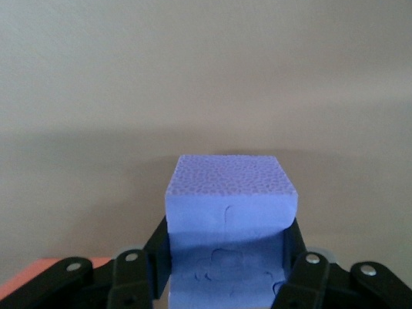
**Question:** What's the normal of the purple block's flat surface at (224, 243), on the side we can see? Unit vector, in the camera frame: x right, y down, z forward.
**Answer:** x=-0.01, y=0.31, z=-0.95

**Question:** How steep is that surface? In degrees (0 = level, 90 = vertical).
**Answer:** 4°

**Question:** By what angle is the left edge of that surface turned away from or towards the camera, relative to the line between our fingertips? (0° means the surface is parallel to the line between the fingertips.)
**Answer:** 7° towards

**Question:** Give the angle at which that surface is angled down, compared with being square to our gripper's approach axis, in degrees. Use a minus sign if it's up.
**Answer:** 8

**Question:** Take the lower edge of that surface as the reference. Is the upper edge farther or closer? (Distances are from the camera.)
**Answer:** closer

